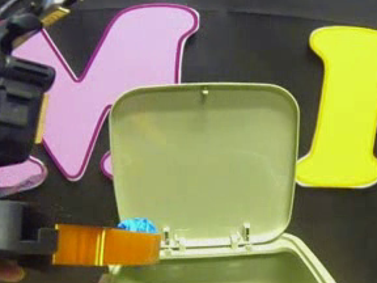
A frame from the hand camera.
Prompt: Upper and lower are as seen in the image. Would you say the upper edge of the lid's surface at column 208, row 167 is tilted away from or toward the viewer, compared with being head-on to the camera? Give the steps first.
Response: Normal (right, down, forward): (0.03, 0.21, -0.98)
Result: toward

